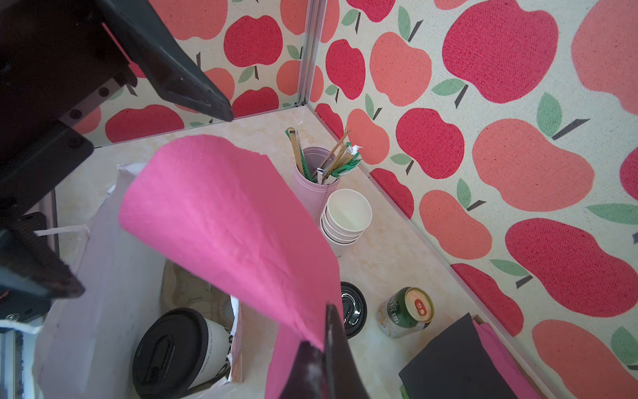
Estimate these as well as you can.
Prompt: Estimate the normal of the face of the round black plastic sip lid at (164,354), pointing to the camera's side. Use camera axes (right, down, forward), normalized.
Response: (-0.09, -0.61, -0.79)

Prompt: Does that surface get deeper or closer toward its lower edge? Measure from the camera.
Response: closer

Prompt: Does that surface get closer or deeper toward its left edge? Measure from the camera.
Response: deeper

